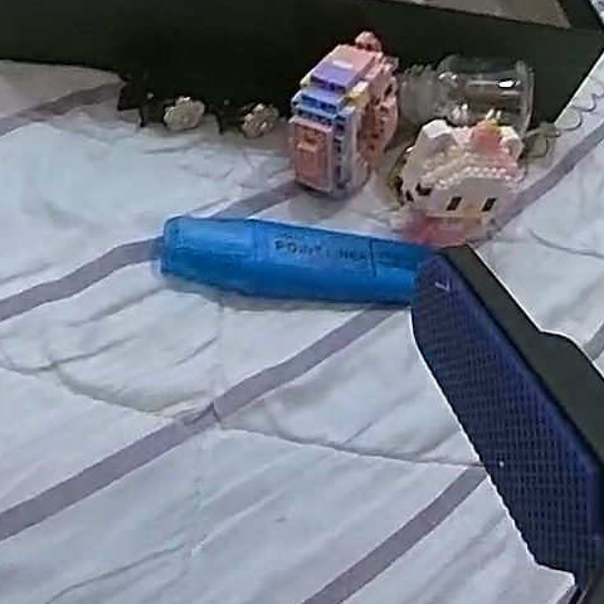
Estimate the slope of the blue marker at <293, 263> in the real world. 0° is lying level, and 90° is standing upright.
1°
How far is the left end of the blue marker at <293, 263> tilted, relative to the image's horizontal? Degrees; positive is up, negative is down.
8
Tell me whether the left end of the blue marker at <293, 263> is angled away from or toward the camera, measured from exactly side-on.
toward the camera
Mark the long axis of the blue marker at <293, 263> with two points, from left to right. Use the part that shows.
<157, 243> and <429, 279>
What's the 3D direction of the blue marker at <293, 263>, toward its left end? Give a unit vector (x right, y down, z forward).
x=-0.92, y=-0.13, z=-0.36
